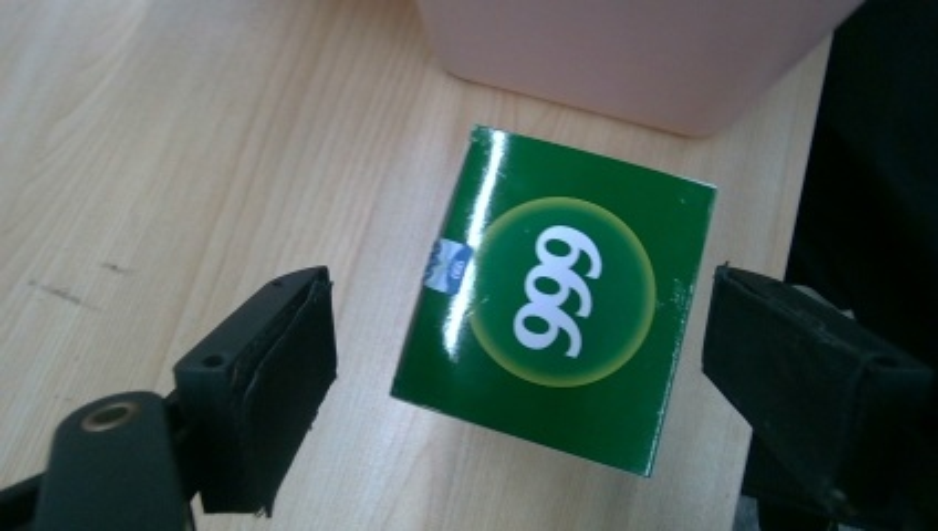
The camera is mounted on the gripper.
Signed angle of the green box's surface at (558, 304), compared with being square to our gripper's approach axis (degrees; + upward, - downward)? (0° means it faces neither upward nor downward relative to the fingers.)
27

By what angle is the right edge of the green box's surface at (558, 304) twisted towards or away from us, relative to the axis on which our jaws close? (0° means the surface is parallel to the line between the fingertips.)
3° towards us

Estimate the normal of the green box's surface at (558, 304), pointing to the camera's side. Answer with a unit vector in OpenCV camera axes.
x=-0.06, y=-0.16, z=-0.99

